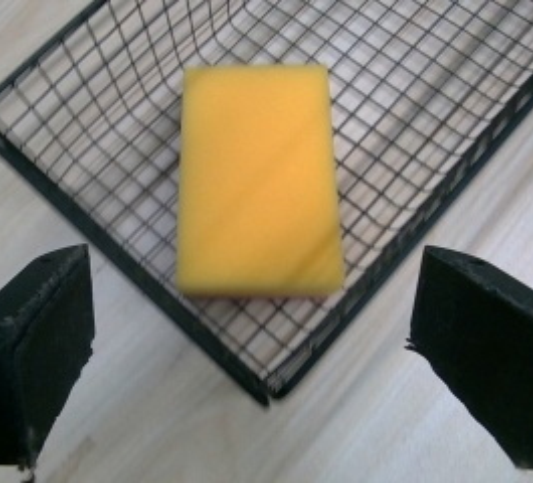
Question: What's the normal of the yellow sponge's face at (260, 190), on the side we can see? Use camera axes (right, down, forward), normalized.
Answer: x=0.06, y=-0.27, z=-0.96

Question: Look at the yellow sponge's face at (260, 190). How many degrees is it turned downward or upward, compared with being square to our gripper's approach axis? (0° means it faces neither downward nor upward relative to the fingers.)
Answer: 33 degrees up

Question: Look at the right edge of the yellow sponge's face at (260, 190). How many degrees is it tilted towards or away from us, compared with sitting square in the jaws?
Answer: 3 degrees towards

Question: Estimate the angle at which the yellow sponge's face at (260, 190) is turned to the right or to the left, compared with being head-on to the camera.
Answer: 3 degrees right

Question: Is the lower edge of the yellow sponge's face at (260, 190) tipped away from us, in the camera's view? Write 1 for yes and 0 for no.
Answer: 0

